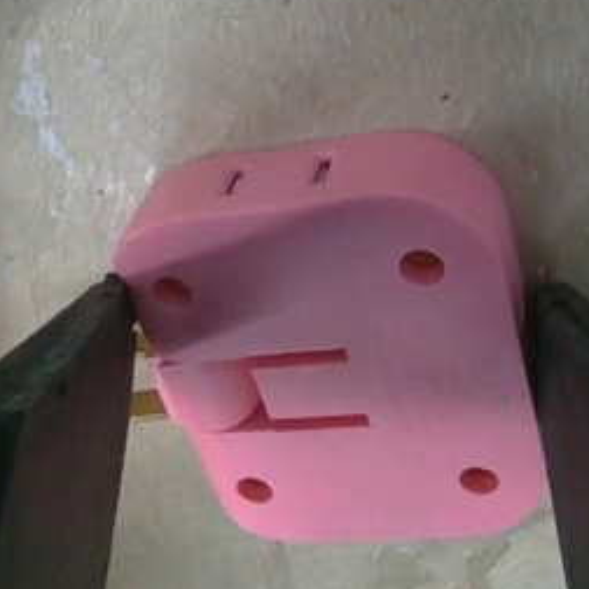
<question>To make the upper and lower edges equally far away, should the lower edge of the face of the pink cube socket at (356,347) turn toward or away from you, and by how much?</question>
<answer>Turn it 40 degrees toward me</answer>
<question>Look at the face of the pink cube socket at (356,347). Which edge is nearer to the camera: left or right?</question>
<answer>Right</answer>
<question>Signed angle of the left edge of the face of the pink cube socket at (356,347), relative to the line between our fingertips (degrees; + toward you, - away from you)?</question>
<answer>-8</answer>
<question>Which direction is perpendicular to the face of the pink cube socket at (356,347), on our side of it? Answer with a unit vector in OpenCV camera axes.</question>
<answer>x=-0.19, y=0.60, z=-0.78</answer>
